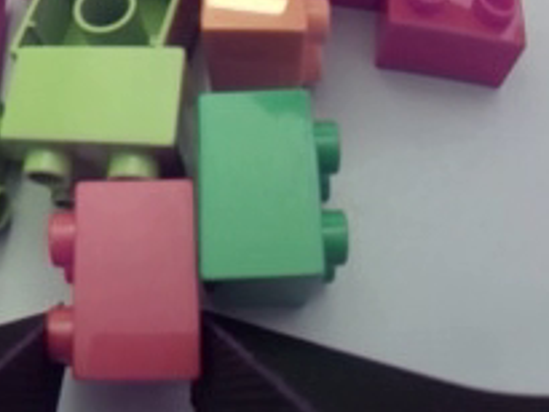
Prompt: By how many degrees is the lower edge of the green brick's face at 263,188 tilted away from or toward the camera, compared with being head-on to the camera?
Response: 18° toward

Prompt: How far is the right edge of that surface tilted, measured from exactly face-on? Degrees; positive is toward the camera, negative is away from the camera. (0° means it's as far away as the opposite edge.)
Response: 0

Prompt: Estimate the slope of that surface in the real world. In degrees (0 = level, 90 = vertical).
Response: 1°

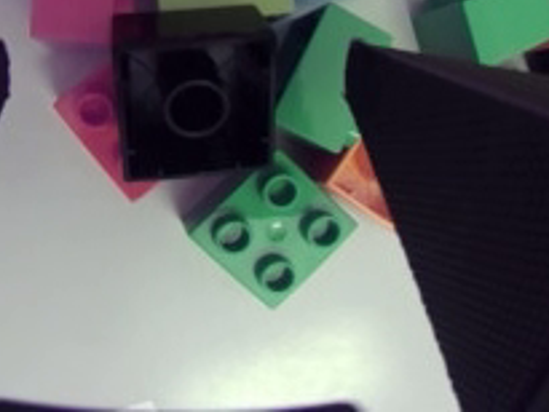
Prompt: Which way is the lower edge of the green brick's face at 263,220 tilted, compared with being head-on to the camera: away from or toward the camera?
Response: away

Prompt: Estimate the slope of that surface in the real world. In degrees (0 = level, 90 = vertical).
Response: 1°

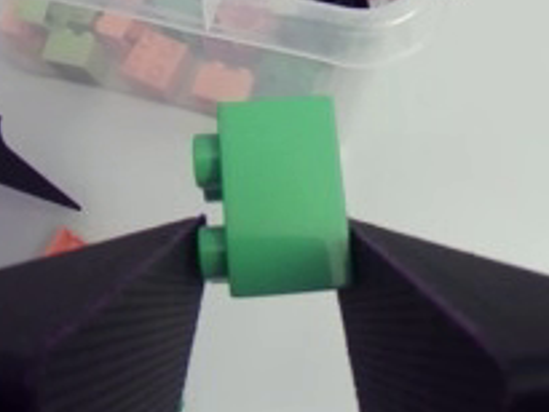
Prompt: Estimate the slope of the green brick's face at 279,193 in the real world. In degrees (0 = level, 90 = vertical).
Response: 10°

